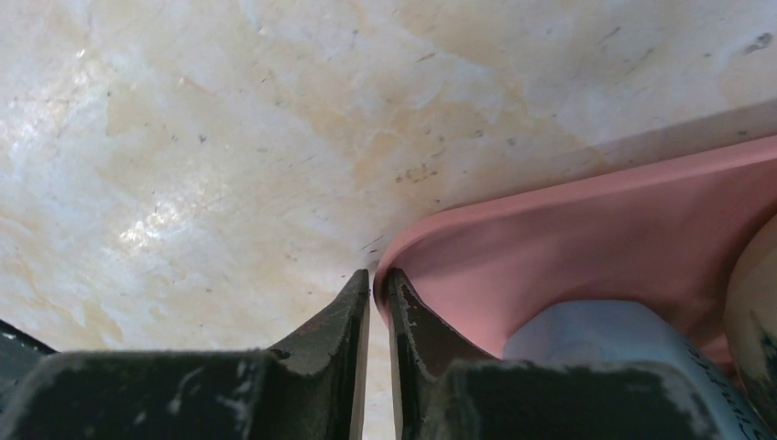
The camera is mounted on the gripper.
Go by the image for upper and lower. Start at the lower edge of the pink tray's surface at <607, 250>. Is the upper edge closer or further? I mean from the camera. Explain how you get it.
Normal (right, down, forward): [-0.08, 0.61, -0.79]
Result: closer
